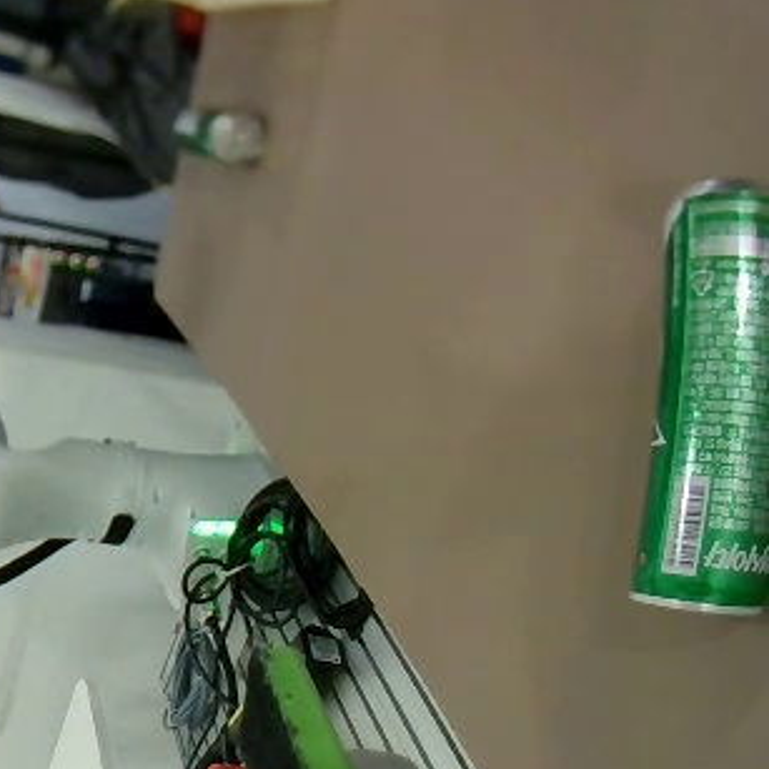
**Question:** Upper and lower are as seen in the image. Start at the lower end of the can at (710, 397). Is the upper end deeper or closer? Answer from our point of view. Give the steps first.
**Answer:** Ends: upper (701, 184); lower (694, 610)
Axis, lower to upper (right, down, forward): [0.07, -0.98, 0.16]
Result: deeper

